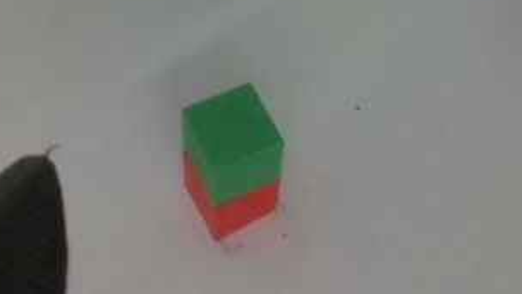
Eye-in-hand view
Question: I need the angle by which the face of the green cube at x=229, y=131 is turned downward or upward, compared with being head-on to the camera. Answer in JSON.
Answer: {"direction": "up", "degrees": 29}

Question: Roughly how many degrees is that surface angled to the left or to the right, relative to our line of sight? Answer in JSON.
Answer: {"direction": "none", "degrees": 0}

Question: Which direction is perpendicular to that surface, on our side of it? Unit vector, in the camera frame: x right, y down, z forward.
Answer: x=0.03, y=-0.46, z=-0.89

